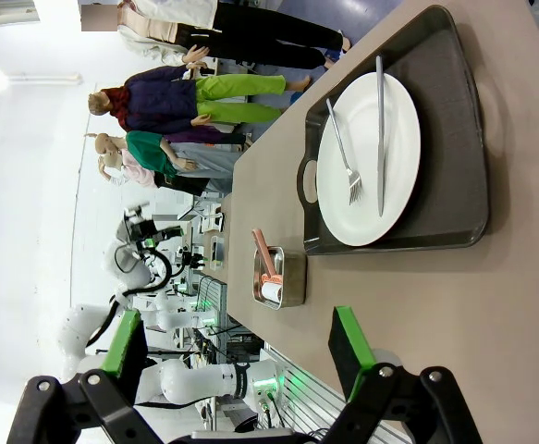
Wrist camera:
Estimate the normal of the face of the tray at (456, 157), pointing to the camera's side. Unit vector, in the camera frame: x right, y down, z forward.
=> x=-0.91, y=-0.08, z=-0.41
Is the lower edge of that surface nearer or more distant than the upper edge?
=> nearer
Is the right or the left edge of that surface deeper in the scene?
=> left
